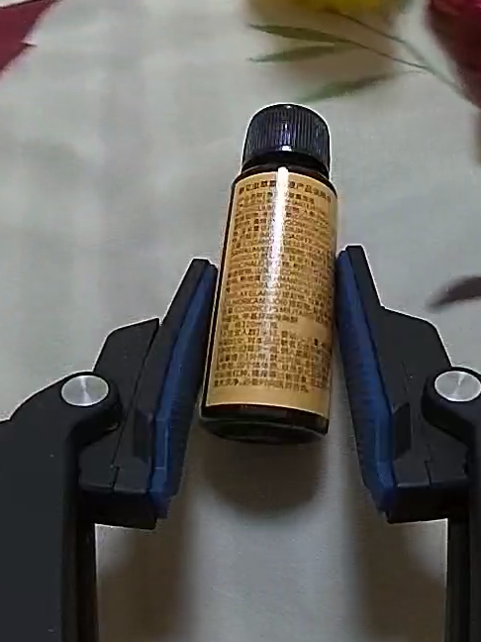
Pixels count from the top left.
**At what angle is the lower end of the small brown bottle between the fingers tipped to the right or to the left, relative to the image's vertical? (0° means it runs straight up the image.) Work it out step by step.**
Ends: lower <264, 442>; upper <289, 105>
Result: Left by 4 deg.

